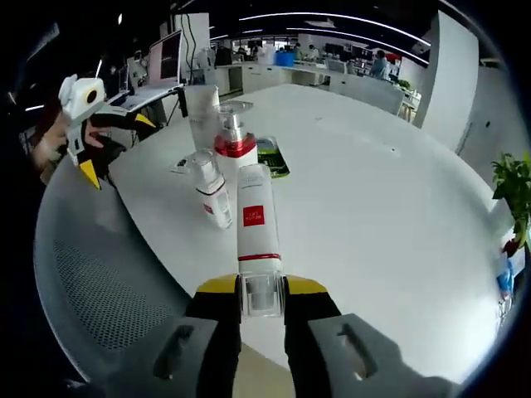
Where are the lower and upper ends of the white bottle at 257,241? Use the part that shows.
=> 263,317 and 253,164
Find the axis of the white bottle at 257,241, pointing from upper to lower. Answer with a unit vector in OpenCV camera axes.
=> (0.08, 0.86, -0.51)
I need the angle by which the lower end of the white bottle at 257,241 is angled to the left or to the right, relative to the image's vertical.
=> right by 4 degrees
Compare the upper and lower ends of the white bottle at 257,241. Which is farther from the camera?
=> upper
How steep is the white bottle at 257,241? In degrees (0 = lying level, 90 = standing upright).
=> 11 degrees
